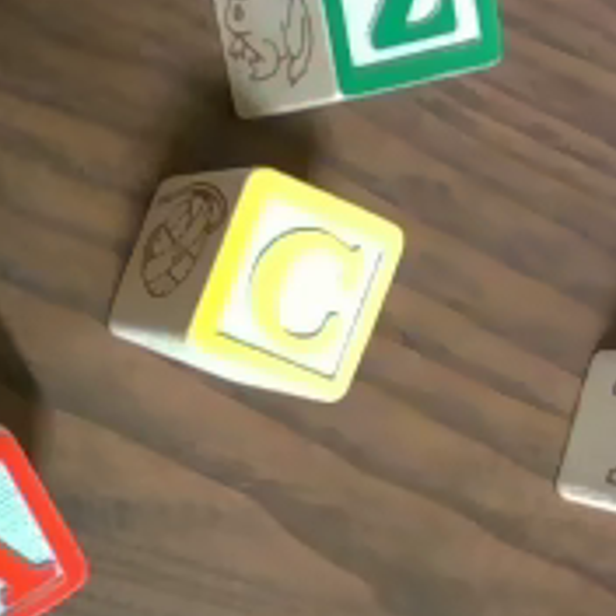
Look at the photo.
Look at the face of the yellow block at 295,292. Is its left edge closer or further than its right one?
Closer
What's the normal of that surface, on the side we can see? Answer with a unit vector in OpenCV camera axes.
[0.54, 0.07, -0.84]
